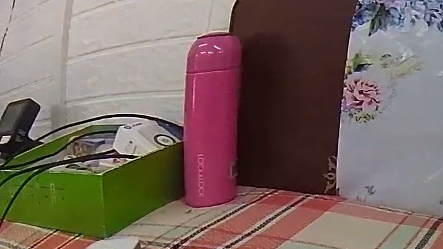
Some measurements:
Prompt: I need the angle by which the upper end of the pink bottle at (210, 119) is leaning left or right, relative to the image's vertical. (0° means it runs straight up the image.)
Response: Right by 1 deg

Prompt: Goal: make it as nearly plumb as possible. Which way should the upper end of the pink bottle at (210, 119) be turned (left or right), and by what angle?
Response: 0 deg

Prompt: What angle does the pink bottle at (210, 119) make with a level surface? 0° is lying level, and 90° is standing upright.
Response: 85 deg

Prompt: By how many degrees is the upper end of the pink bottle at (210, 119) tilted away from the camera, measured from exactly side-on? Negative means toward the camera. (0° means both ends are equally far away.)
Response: -5

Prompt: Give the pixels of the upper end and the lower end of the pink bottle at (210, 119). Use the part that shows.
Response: (215, 33) and (211, 205)

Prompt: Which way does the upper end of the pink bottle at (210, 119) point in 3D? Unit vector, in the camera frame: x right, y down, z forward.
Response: (-0.05, -0.99, -0.10)

